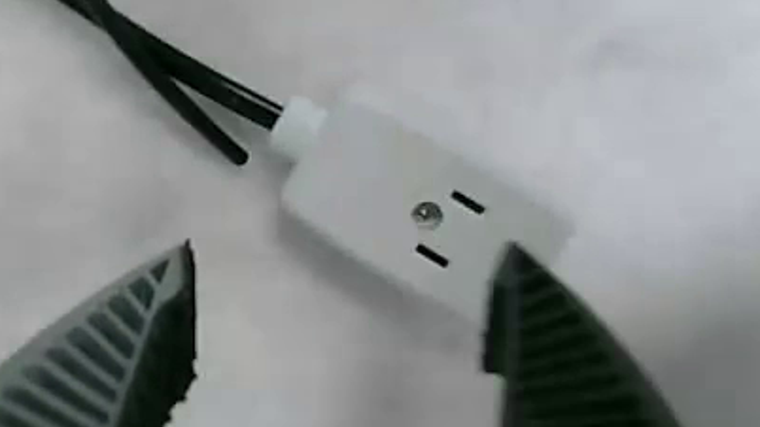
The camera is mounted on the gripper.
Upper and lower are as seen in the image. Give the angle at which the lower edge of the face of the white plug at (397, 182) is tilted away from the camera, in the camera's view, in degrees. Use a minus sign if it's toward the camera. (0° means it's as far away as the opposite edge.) 19
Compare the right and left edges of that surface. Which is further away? right
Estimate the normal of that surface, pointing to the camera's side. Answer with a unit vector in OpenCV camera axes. [0.18, 0.35, -0.92]
